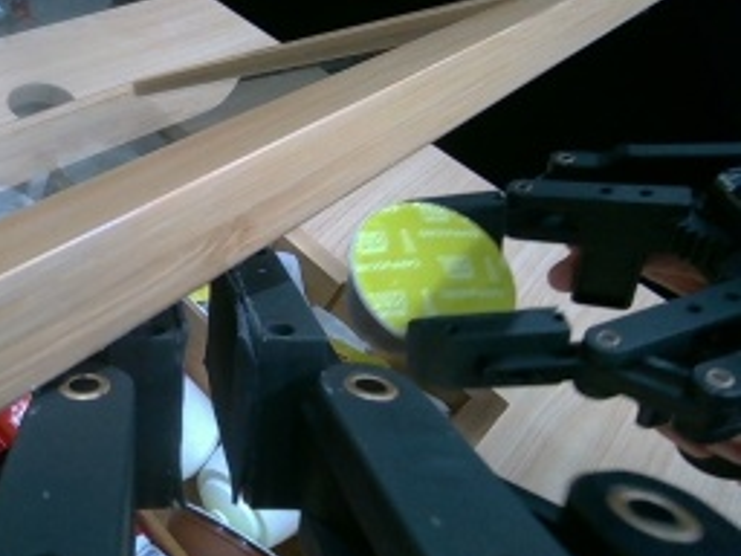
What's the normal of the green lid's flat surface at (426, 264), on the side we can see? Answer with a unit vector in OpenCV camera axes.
x=0.37, y=-0.46, z=-0.80
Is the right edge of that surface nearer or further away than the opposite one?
Further away
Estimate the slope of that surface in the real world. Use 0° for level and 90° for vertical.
14°
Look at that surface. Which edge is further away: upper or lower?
Upper
